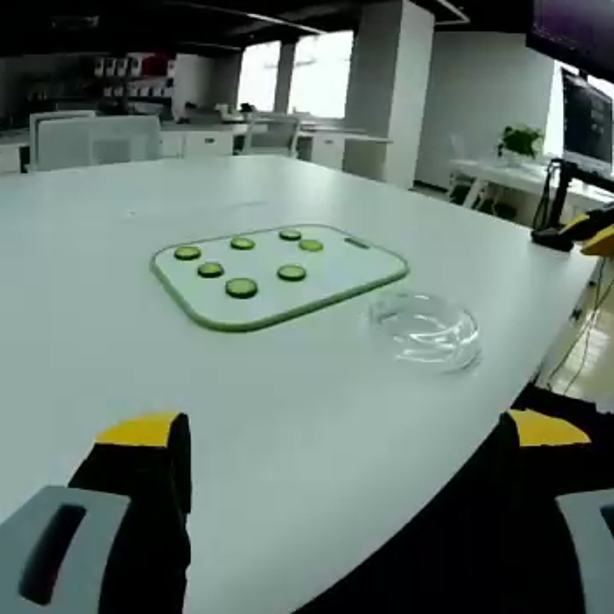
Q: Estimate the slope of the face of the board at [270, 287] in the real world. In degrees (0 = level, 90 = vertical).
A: 0 degrees
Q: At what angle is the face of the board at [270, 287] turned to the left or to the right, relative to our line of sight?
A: 6 degrees right
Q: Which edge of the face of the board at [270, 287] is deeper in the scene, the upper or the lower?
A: Upper
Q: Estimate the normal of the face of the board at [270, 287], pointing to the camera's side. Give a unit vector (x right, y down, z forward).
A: x=0.08, y=-0.86, z=-0.50
